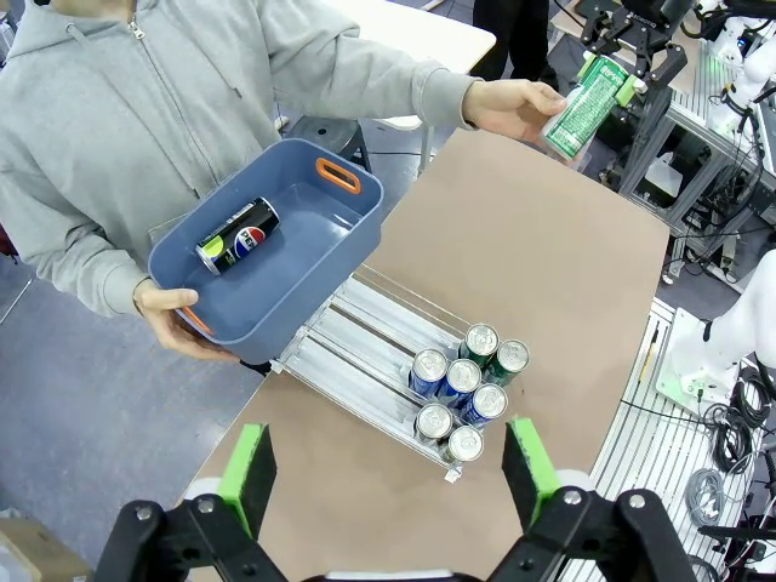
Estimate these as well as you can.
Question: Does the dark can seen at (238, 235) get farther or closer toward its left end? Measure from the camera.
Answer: Closer.

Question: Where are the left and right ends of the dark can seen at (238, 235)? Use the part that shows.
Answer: (204, 264) and (271, 207)

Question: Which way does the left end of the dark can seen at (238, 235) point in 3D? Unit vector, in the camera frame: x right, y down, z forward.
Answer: [-0.68, 0.66, -0.31]

